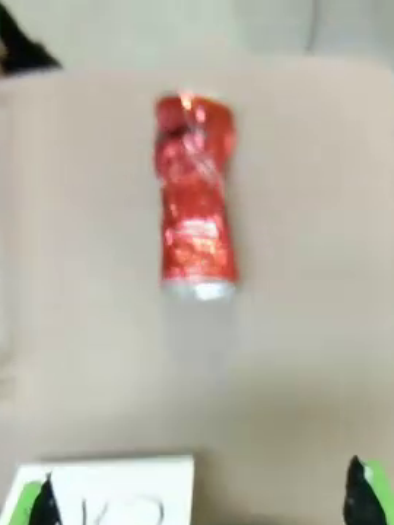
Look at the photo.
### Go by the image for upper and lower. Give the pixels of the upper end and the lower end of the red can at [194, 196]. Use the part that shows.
[188, 93] and [199, 299]

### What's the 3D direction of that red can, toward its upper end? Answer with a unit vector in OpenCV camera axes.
[-0.05, -0.98, 0.17]

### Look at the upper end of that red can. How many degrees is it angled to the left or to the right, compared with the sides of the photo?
3 degrees left

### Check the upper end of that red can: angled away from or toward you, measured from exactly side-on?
away

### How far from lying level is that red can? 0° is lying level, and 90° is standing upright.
2 degrees

